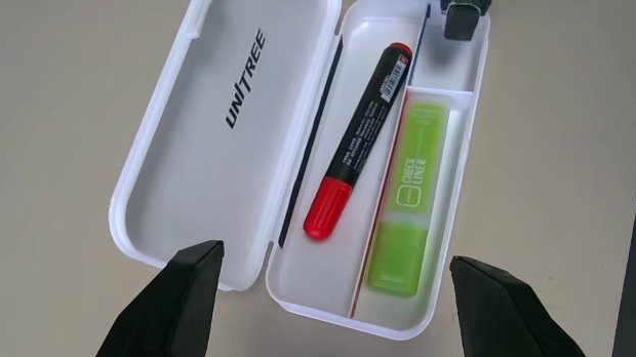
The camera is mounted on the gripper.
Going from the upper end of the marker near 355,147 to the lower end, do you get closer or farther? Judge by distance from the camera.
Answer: closer
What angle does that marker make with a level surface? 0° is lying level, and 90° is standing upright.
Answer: 1°
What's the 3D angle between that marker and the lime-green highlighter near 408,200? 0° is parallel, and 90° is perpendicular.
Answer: 9°
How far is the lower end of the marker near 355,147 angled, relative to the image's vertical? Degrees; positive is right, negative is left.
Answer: -25
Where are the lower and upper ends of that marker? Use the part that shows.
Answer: 313,239 and 403,44
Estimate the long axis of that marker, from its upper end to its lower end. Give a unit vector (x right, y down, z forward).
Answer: (-0.41, 0.86, -0.31)
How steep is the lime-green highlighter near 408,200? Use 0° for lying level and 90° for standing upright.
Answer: 2°
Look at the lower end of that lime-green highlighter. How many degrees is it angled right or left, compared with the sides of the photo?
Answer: left by 13°
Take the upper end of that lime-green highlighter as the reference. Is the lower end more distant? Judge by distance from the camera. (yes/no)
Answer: no
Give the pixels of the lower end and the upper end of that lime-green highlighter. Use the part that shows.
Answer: 386,293 and 431,101
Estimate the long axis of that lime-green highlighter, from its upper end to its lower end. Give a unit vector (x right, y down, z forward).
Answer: (-0.26, 0.90, -0.35)
